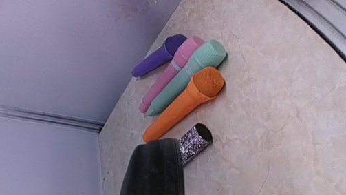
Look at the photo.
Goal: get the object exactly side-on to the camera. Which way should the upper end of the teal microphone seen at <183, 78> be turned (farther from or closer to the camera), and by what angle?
Turn it 42 degrees farther from the camera.

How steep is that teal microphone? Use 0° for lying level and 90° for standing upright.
6 degrees.

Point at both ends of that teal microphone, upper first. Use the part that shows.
<218, 41> and <148, 115>

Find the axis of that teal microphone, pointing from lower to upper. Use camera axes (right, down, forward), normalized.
(0.49, -0.50, -0.71)

